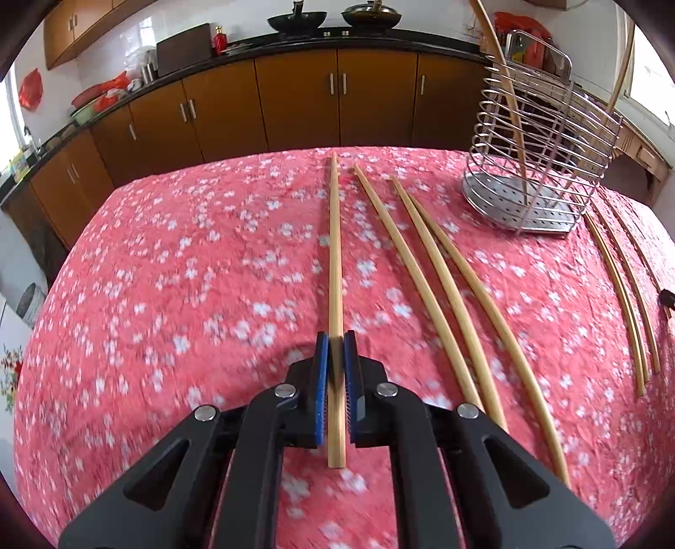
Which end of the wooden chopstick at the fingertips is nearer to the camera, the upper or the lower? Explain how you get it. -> Ends: upper x=334, y=152; lower x=338, y=468
Axis, lower to upper (right, down, forward): (-0.01, -0.78, 0.63)
Result: lower
